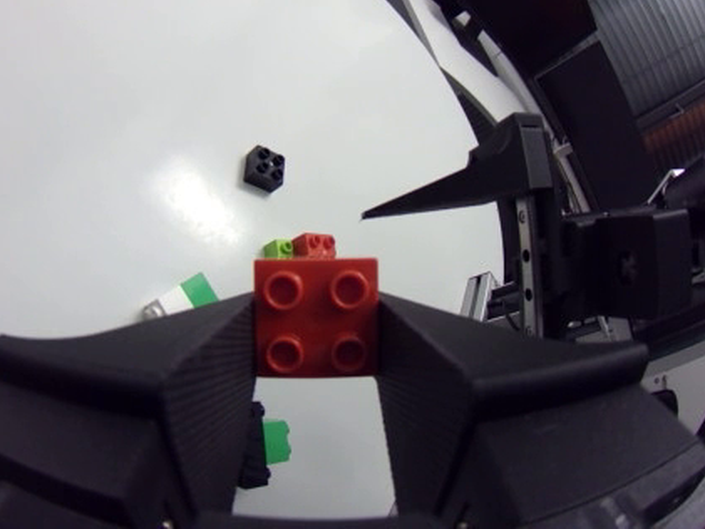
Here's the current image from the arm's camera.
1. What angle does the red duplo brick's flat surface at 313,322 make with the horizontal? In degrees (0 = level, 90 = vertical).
45 degrees
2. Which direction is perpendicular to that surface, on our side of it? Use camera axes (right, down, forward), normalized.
x=0.07, y=0.02, z=-1.00
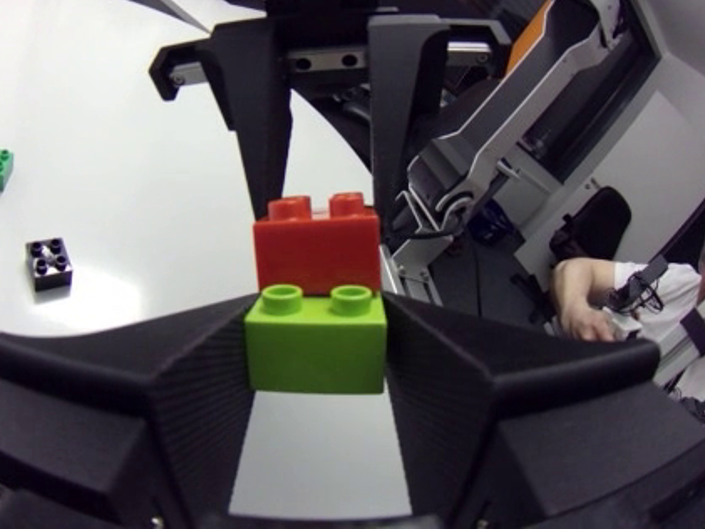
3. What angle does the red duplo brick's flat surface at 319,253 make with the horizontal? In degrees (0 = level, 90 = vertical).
71 degrees
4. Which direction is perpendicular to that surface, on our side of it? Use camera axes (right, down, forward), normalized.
x=0.04, y=0.35, z=-0.94
